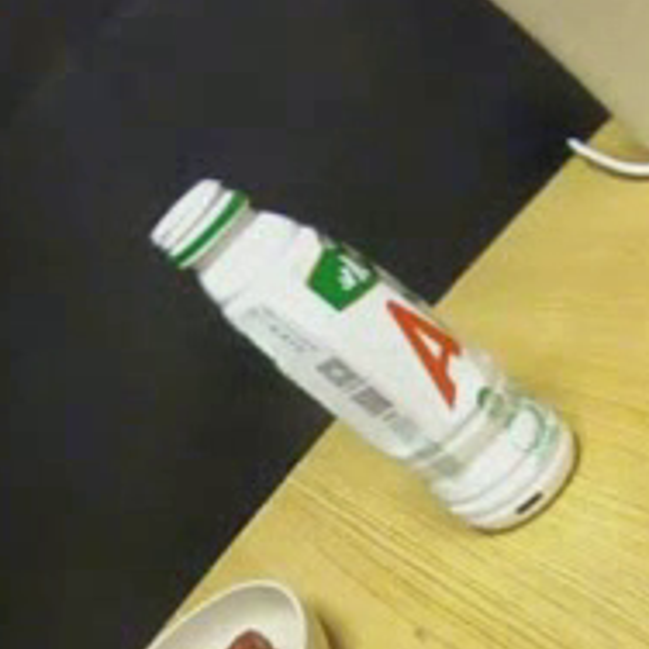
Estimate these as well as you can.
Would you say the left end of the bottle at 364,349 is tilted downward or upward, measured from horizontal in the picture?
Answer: Upward.
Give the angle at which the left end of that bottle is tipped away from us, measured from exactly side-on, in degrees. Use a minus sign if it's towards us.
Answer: -9
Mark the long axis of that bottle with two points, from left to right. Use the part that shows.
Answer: 174,204 and 544,505
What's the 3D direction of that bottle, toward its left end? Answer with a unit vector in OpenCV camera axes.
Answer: x=-0.73, y=-0.68, z=-0.11
